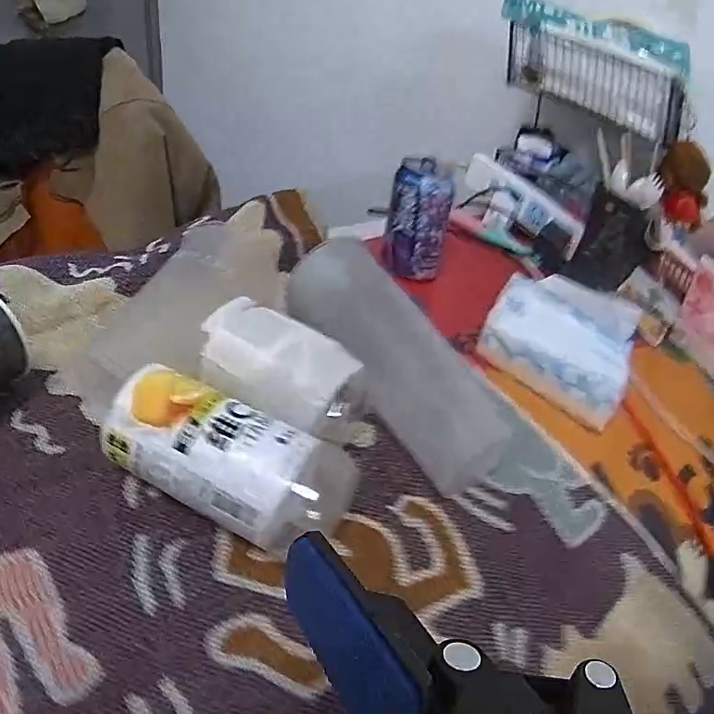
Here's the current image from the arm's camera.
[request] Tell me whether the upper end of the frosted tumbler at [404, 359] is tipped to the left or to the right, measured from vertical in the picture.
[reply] to the left
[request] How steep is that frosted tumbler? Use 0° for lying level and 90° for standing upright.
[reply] 10°
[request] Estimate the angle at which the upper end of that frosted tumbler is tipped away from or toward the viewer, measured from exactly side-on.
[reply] away from the viewer by 22°
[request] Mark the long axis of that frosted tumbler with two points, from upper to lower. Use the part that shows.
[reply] [312, 250] and [486, 476]
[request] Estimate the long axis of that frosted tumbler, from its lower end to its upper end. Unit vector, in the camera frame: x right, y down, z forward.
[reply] [-0.57, -0.72, 0.40]
